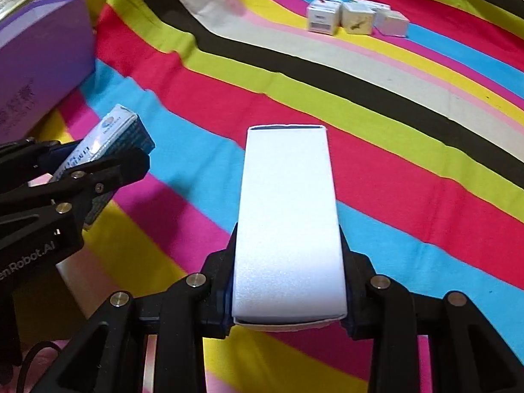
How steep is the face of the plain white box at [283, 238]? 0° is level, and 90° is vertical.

2°

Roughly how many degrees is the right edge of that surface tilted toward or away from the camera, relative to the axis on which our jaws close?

0°

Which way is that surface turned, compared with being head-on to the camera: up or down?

up

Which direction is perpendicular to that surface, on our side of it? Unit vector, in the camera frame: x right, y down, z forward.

(-0.08, -0.52, -0.85)

